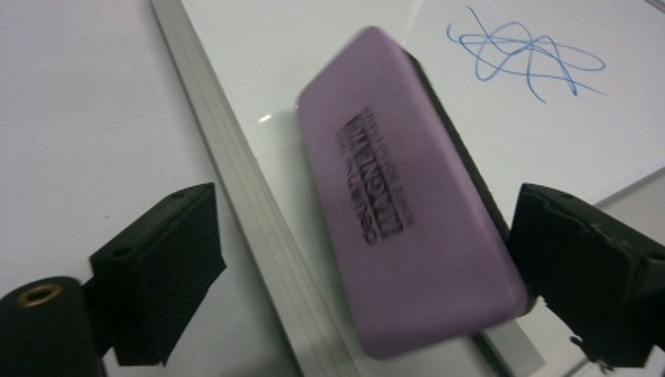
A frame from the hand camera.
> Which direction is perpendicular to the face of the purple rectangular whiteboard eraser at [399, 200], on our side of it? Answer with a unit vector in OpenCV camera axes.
x=-0.69, y=-0.18, z=-0.70
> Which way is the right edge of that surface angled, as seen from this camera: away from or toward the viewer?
toward
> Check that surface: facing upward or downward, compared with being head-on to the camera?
up
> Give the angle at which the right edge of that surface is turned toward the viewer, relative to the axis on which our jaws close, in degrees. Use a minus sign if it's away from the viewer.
43
